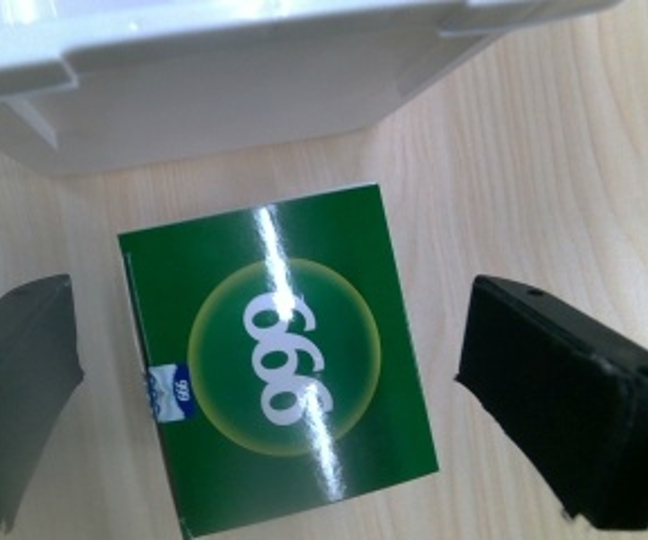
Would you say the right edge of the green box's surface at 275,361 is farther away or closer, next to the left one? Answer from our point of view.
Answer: farther away
